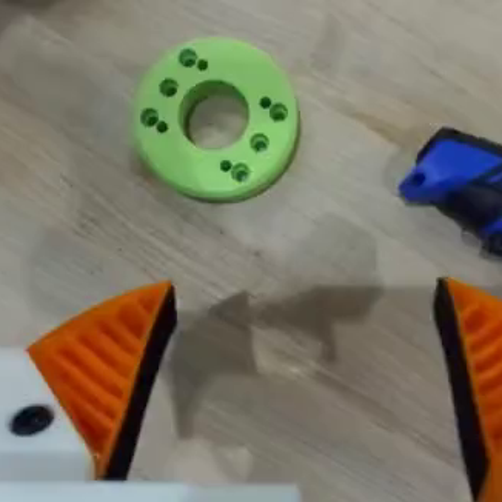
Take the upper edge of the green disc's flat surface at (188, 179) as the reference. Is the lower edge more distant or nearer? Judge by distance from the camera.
nearer

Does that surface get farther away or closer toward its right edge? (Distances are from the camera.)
closer

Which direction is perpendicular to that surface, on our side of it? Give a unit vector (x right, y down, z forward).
[-0.08, -0.09, -0.99]

